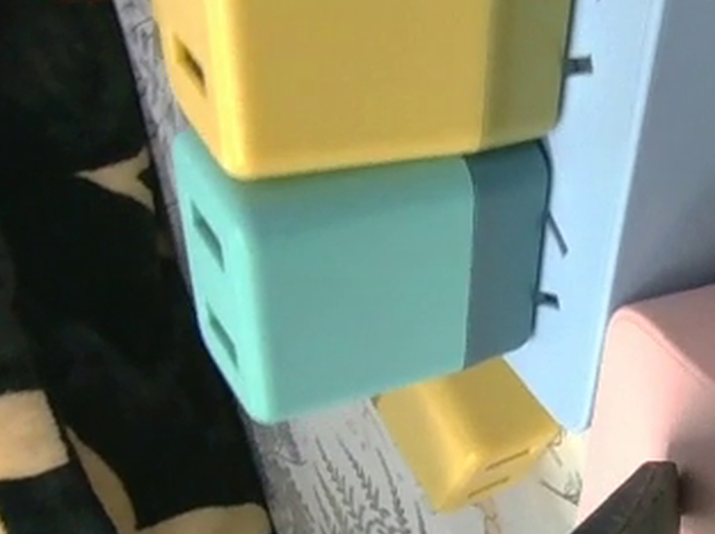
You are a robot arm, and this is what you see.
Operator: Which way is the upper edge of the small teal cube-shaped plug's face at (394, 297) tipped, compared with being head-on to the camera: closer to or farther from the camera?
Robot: Closer
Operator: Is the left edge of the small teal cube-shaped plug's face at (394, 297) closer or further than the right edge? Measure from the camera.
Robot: Closer
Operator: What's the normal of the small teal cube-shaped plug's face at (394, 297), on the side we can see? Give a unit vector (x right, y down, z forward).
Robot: (0.37, 0.52, -0.77)
